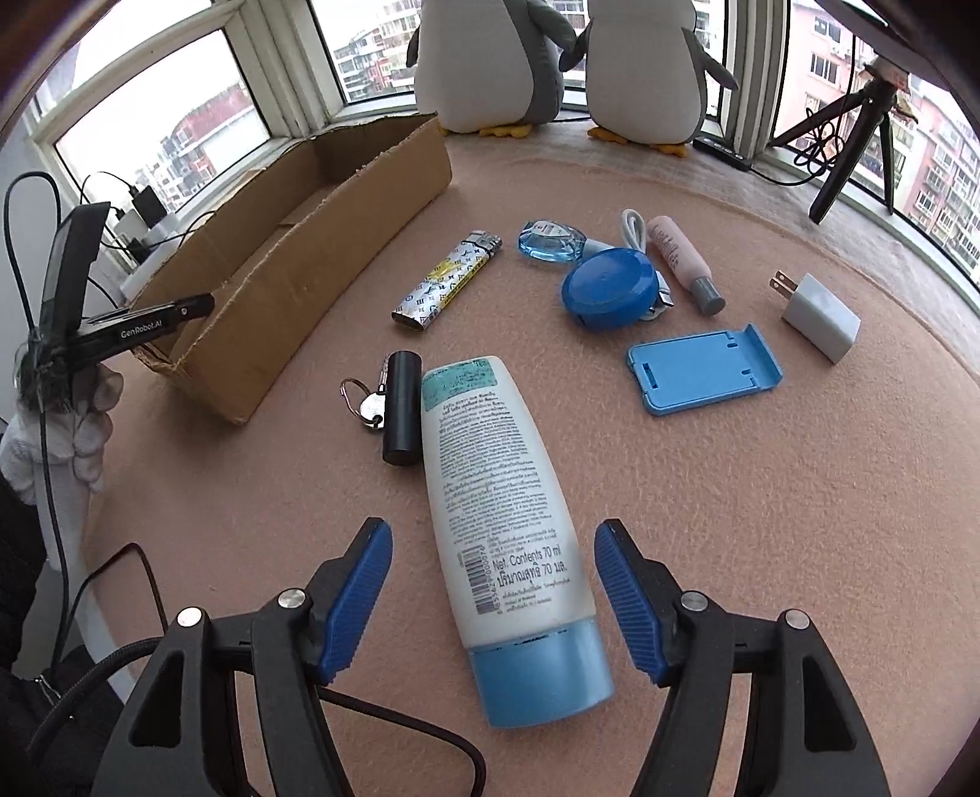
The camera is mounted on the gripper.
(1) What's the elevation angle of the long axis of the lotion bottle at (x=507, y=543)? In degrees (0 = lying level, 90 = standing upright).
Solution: 3 degrees
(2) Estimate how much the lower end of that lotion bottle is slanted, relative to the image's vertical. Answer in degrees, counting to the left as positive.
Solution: -14
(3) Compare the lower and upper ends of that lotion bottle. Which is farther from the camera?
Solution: upper
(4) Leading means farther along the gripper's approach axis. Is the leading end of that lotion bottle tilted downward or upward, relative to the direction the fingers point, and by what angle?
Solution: up by 43 degrees
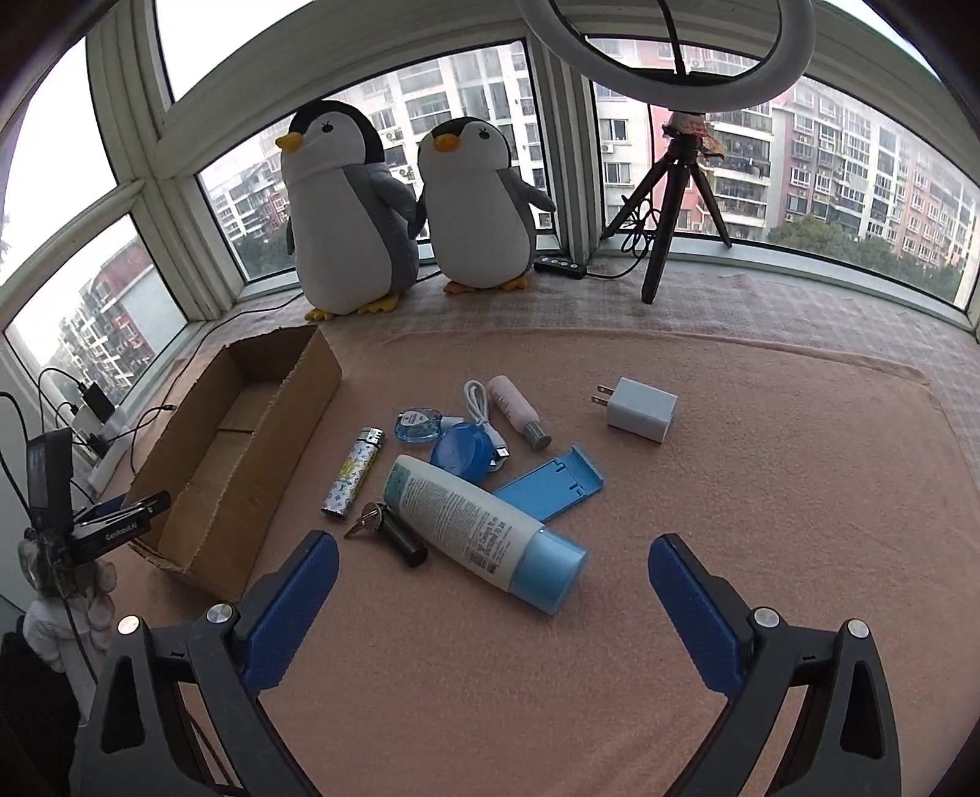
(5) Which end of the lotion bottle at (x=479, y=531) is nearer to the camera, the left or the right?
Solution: right
